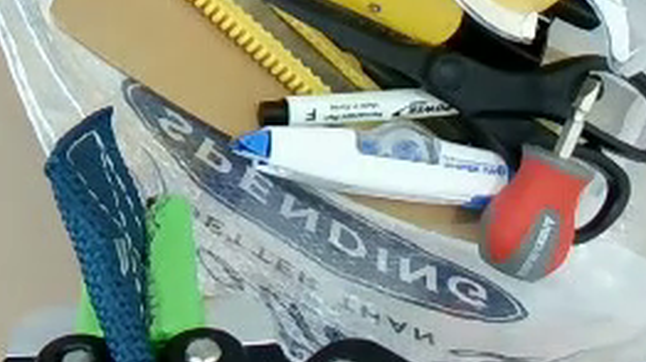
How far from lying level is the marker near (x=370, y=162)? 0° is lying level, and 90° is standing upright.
9°
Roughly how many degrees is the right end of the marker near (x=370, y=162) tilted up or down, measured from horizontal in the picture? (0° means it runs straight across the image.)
Down by 6°
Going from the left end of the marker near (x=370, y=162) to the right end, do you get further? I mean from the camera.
Yes
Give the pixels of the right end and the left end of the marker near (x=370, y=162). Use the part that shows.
(x=507, y=176) and (x=234, y=146)
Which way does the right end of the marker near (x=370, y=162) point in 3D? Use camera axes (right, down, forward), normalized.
(0.91, 0.10, 0.41)
